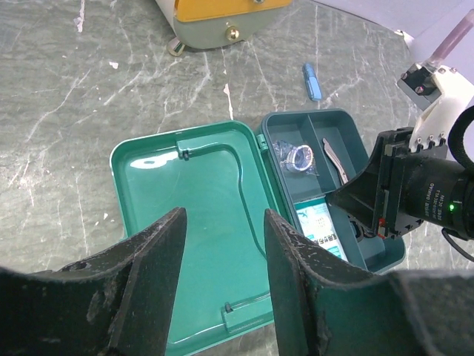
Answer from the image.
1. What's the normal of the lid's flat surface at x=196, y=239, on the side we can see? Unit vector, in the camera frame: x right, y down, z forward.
x=0.26, y=-0.28, z=-0.93
